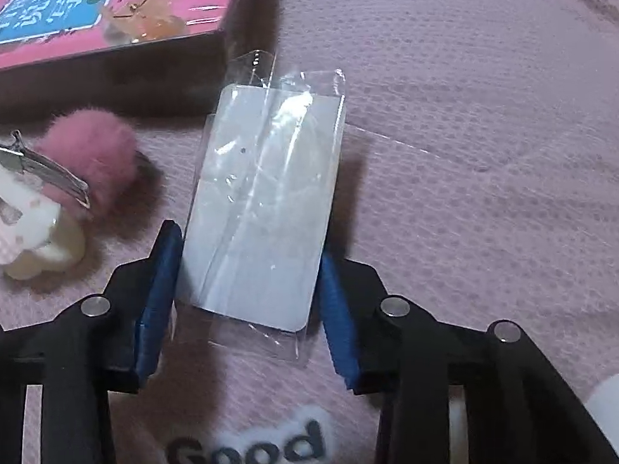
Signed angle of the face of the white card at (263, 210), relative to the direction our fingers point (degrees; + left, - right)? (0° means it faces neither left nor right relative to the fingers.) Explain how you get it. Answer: Normal (right, down, forward): (-0.01, -0.15, -0.99)
Fingers: (-0.16, -0.48, 0.86)
Result: 13
